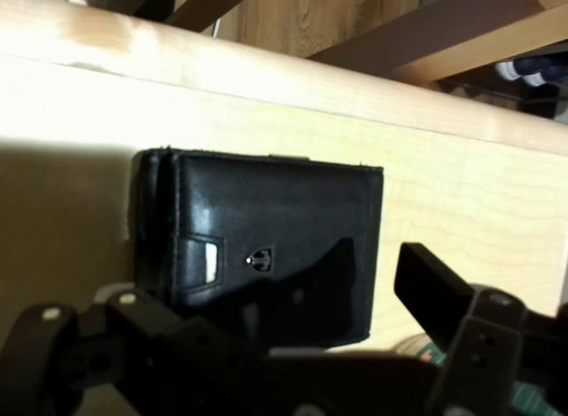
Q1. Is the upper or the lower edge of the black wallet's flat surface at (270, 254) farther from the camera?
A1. the lower edge

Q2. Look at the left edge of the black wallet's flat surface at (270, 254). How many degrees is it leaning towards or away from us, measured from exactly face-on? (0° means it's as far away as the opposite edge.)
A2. towards us by 37°

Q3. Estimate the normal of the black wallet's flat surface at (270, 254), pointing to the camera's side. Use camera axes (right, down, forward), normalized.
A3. [0.62, 0.11, -0.78]

